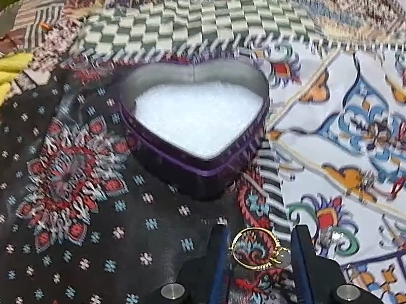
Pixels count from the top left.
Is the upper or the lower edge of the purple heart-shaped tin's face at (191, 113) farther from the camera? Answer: Upper.
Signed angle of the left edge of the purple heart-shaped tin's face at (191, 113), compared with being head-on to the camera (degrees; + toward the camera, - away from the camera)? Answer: -3
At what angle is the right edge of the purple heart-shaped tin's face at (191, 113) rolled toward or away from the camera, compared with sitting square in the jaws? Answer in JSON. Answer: {"direction": "away", "degrees": 7}
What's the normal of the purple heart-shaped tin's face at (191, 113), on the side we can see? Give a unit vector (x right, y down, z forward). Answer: x=-0.02, y=-0.64, z=-0.76
